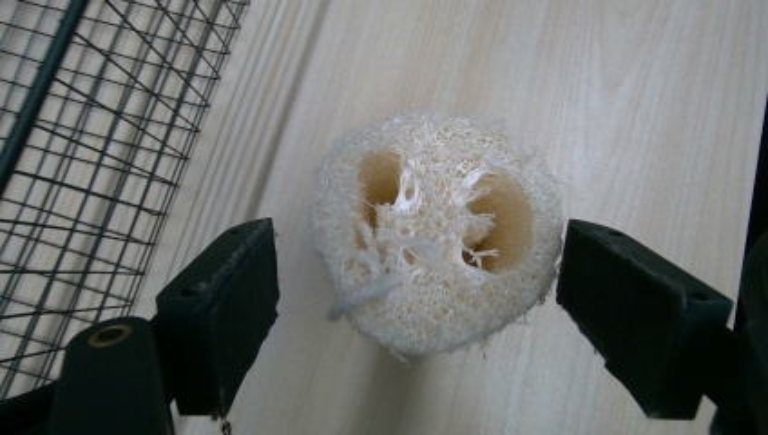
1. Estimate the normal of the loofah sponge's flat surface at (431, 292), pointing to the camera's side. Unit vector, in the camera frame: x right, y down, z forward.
[0.11, -0.36, -0.93]
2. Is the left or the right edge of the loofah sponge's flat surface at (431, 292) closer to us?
Left.
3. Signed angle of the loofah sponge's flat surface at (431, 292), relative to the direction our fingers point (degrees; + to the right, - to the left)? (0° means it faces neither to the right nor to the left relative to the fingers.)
8
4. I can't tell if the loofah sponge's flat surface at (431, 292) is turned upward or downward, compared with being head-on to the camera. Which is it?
Up.
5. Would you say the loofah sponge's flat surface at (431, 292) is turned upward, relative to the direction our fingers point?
Yes.
